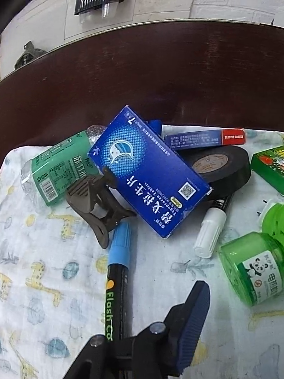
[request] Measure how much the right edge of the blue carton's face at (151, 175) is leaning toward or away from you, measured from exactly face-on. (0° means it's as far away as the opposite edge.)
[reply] toward by 19 degrees
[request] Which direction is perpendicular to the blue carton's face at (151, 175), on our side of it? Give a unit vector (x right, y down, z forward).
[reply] x=-0.37, y=-0.01, z=-0.93
